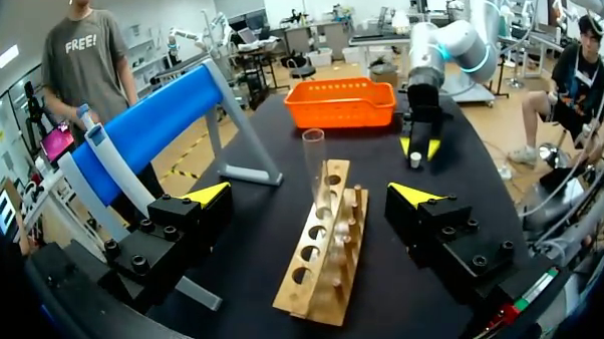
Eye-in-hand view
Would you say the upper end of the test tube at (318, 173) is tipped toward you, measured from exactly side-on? yes
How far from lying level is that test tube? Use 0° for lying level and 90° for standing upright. 89°
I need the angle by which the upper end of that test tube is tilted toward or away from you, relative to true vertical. 0°
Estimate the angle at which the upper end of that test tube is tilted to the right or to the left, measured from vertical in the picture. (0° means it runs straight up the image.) 10° to the left
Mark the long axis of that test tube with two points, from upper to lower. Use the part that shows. (311, 128) and (326, 218)
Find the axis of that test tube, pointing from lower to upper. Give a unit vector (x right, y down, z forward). (-0.16, -0.72, -0.68)
